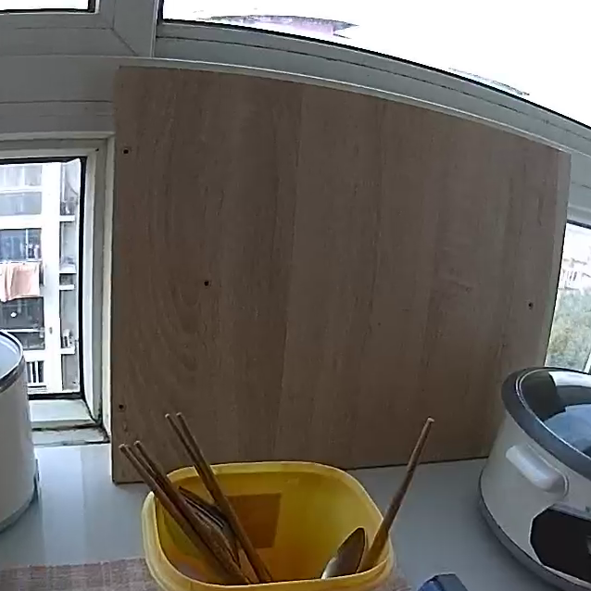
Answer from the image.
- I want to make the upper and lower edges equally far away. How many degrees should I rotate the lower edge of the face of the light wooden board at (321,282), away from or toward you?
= turn it toward me by 9 deg
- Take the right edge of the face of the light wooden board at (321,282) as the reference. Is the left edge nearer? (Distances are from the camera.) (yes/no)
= yes
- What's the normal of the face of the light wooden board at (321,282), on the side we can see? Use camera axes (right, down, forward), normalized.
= x=0.36, y=0.17, z=-0.92
